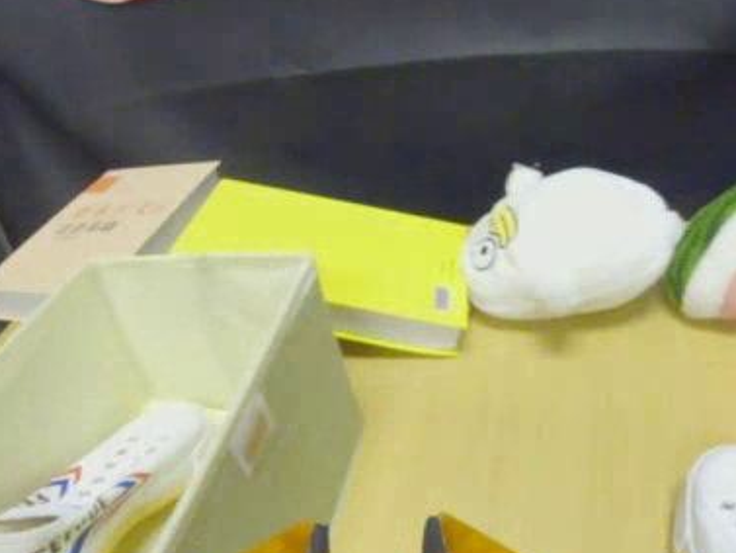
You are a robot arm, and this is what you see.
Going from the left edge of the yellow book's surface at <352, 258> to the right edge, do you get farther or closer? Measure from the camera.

Farther

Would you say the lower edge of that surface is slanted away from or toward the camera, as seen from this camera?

Toward

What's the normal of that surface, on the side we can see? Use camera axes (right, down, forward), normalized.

x=0.12, y=-0.71, z=-0.70

